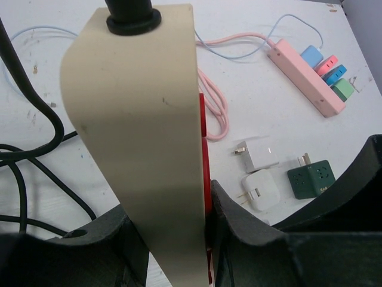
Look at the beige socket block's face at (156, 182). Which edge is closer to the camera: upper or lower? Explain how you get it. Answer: Normal (right, down, forward): x=0.04, y=0.72, z=-0.69
Result: Upper
